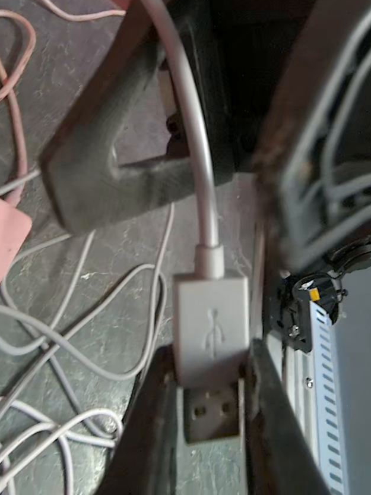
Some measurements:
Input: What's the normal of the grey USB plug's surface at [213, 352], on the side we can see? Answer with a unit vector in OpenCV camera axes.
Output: [0.08, 0.13, -0.99]
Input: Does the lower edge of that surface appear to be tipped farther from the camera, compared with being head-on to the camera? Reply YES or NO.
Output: YES
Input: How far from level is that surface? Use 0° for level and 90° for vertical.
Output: 46°.
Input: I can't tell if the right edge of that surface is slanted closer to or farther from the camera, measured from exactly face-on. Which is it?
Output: Farther.
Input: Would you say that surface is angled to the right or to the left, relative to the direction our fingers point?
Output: Right.
